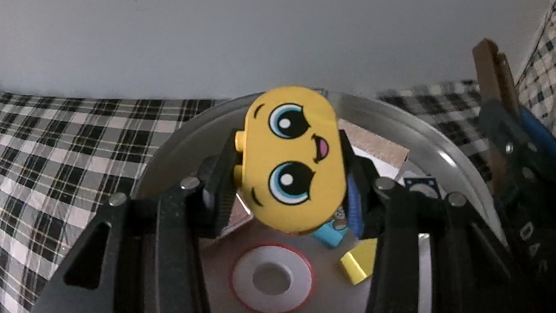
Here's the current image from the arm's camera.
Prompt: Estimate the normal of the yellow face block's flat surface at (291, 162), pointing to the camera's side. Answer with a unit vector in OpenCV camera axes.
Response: (-0.09, -0.36, -0.93)

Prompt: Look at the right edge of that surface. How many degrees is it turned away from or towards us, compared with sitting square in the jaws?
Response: Towards by 4 deg.

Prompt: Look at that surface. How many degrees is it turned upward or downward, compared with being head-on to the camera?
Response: Up by 20 deg.

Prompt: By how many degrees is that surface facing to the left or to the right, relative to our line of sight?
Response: Left by 3 deg.

